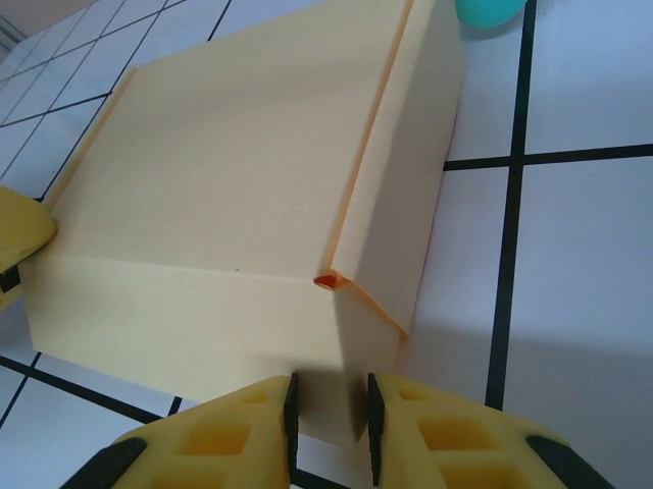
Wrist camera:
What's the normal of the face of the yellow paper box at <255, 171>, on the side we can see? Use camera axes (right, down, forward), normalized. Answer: [-0.46, -0.47, -0.75]
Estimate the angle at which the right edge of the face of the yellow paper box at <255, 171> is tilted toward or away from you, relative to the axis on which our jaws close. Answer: 26° toward
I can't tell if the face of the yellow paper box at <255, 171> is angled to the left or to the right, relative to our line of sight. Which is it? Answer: left
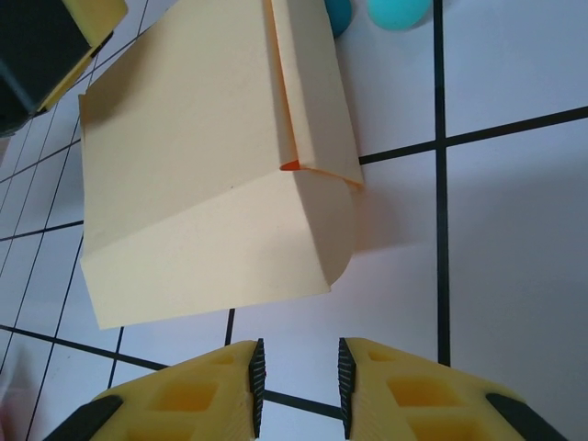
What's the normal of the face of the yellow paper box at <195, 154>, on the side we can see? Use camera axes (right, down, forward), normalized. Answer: [-0.59, -0.11, -0.80]
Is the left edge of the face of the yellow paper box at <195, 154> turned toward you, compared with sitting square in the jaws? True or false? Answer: false
